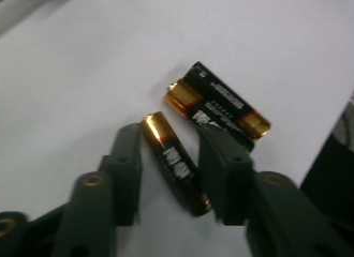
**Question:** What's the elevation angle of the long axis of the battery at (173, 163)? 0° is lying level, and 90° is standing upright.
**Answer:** 0 degrees

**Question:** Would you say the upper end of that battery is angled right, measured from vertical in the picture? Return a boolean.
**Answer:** false

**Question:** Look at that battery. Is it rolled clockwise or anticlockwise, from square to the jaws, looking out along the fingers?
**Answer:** anticlockwise

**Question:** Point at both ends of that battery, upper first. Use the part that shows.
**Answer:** (148, 115) and (201, 215)

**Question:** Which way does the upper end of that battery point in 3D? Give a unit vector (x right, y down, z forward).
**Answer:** x=-0.48, y=-0.88, z=0.04

